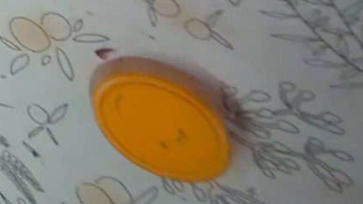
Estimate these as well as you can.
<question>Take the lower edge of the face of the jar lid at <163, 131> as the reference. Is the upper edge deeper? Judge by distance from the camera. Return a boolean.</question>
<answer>false</answer>
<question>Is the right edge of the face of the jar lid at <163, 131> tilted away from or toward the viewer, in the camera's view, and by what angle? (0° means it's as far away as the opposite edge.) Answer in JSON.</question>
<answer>{"direction": "toward", "degrees": 3}</answer>
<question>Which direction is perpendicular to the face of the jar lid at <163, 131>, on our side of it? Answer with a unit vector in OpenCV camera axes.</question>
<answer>[-0.02, 0.48, -0.88]</answer>
